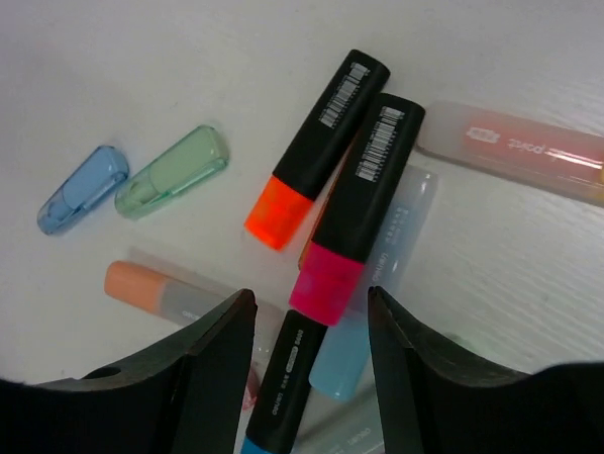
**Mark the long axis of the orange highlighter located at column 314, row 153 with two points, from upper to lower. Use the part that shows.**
column 372, row 56 and column 260, row 242

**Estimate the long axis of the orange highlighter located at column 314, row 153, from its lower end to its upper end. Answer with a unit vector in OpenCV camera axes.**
[0.52, -0.84, -0.19]

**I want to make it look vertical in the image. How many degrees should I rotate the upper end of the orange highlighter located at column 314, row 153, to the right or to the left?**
turn it left by 31°

